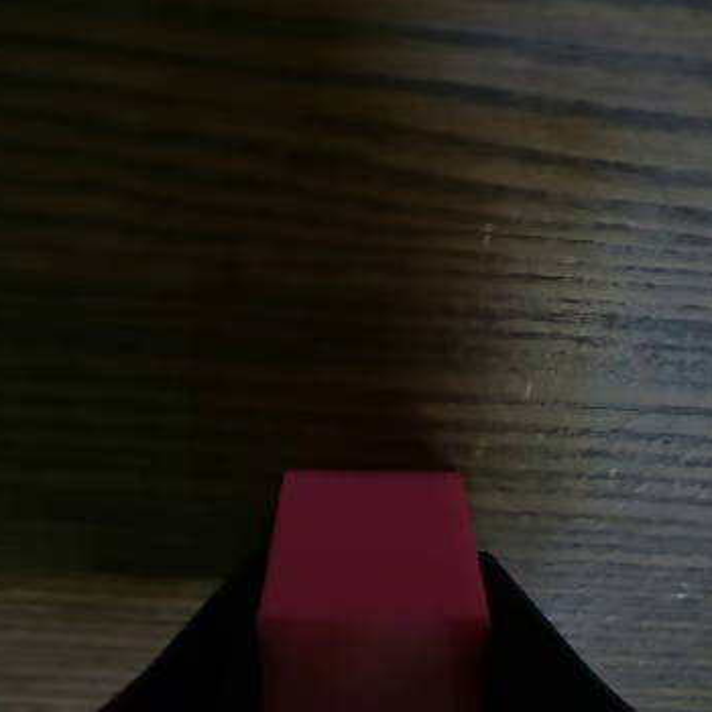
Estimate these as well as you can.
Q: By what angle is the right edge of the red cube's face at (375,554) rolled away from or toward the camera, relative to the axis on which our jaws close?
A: 3° away.
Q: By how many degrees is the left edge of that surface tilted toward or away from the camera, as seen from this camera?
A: 3° toward.
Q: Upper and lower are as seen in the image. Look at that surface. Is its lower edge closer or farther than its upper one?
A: Closer.
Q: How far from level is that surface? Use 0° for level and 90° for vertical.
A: 88°.
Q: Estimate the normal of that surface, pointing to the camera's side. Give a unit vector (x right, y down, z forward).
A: [0.02, -0.89, -0.45]
